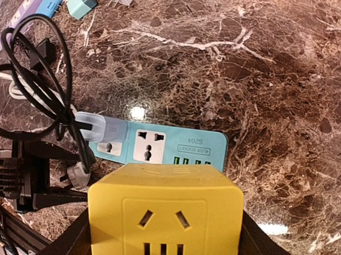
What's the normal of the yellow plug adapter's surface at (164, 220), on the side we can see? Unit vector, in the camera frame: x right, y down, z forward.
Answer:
x=-0.01, y=-0.05, z=-1.00
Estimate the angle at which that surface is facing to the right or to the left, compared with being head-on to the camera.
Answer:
2 degrees left
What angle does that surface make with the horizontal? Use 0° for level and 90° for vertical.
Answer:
18 degrees
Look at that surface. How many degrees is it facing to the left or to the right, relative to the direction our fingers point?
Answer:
2 degrees left
